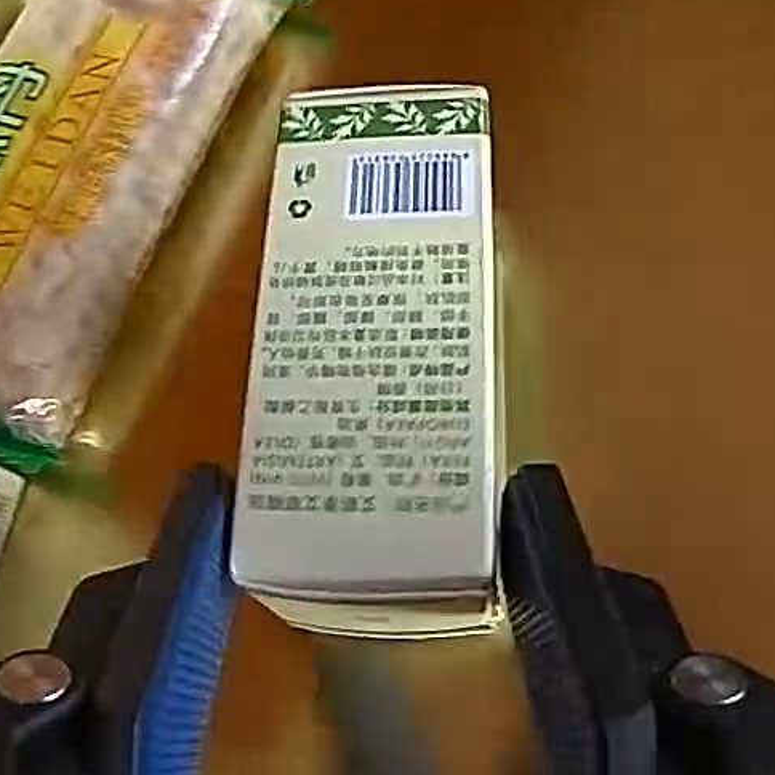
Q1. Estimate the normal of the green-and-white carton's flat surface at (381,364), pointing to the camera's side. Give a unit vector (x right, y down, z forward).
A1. (-0.14, -0.37, -0.92)

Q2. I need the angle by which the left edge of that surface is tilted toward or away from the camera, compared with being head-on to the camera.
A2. 9° away

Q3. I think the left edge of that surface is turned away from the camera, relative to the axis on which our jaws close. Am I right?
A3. Yes

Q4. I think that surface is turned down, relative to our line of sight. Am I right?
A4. No

